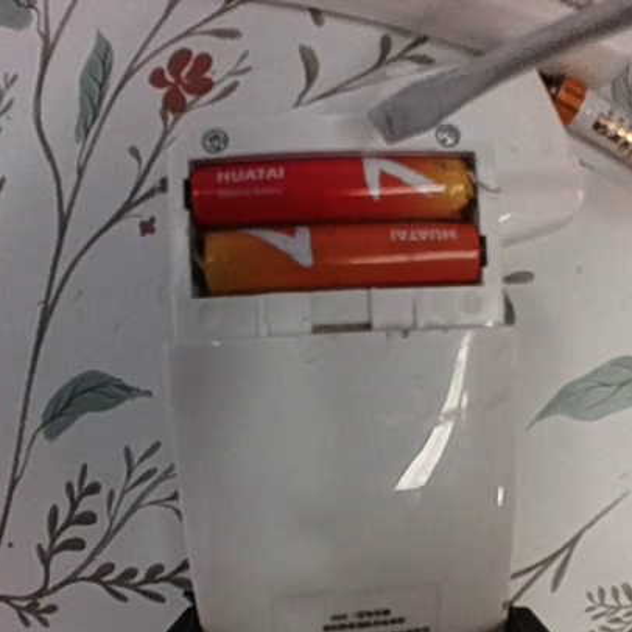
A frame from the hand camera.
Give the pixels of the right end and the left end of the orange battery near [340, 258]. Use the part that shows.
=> [481, 255] and [200, 265]
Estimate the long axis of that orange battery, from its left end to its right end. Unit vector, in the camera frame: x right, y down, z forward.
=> x=1.00, y=-0.05, z=0.01
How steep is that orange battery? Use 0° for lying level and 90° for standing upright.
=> 3°
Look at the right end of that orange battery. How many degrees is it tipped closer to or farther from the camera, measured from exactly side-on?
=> 4° farther from the camera
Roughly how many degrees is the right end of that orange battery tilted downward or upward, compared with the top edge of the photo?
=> 2° upward
